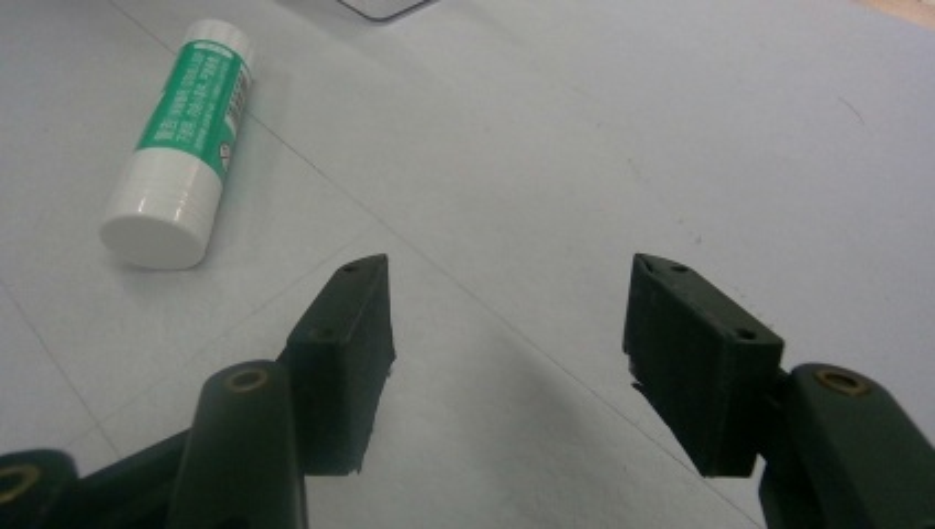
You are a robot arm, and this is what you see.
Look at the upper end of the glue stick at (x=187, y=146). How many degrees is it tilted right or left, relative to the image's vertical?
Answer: right by 18°
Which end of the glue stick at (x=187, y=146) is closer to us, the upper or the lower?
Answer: lower
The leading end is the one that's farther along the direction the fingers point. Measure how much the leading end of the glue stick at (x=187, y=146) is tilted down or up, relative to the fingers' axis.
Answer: up by 39°
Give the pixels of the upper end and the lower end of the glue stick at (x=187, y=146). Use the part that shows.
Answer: (x=227, y=23) and (x=147, y=267)
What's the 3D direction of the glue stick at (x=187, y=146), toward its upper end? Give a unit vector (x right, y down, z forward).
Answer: [-0.08, -0.84, 0.53]
